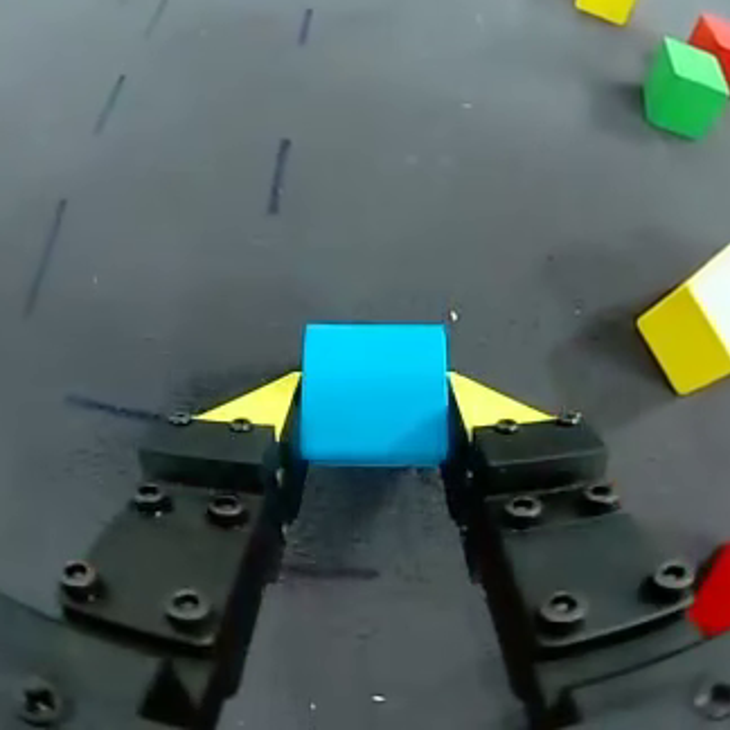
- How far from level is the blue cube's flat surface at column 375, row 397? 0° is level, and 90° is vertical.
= 2 degrees
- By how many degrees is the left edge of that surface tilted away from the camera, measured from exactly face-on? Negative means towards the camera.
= -2
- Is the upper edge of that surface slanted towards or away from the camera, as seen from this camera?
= Away
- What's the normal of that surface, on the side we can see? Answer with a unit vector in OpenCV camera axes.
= x=0.01, y=-0.28, z=-0.96
